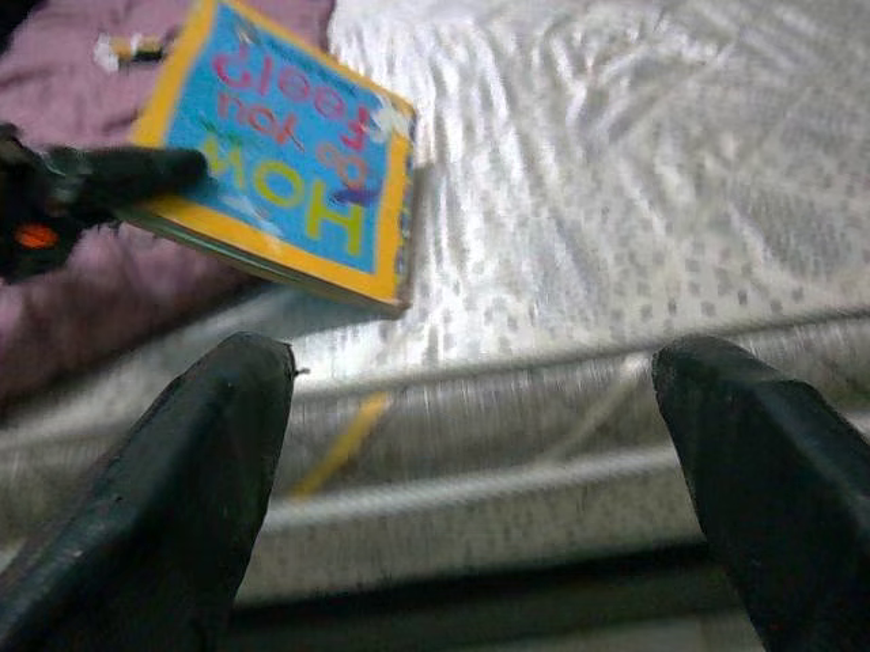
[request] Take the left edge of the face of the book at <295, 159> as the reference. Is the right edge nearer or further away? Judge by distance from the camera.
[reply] further away
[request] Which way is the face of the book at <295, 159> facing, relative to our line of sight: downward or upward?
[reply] up
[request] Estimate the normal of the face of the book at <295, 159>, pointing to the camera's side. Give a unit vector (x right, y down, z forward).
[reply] (0.59, -0.41, -0.70)
